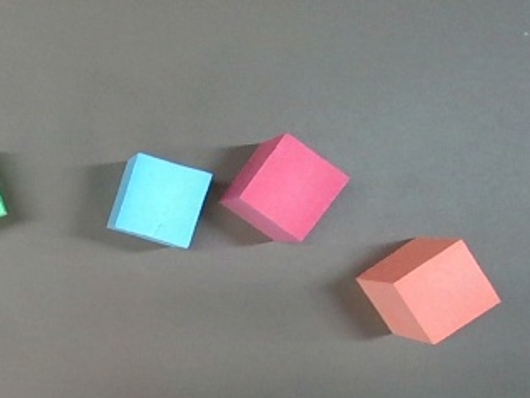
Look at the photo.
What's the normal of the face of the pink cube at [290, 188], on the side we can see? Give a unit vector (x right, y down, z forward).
(0.33, -0.04, -0.94)
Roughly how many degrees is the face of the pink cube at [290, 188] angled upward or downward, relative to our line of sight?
Up by 3 deg
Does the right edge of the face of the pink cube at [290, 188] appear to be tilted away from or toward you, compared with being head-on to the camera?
Away
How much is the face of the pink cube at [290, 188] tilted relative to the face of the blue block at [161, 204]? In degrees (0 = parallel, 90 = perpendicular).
1 deg
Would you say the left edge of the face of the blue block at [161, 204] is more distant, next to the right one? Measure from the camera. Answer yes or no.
No
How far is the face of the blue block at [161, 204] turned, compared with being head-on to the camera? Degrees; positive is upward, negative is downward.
2
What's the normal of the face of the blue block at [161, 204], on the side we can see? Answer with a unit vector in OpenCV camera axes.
(0.32, -0.03, -0.95)
